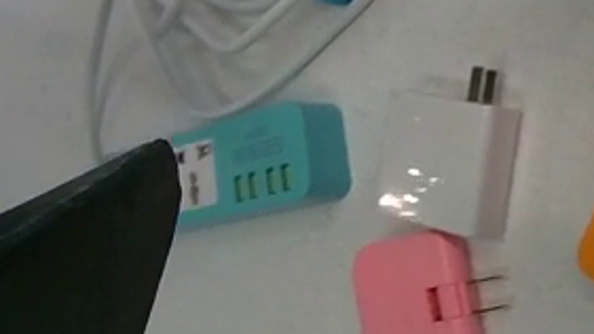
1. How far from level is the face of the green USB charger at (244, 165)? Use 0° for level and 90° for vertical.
1 deg
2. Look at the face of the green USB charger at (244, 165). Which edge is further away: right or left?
left
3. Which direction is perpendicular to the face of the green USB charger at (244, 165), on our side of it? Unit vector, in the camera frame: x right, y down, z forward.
[-0.67, -0.02, -0.74]
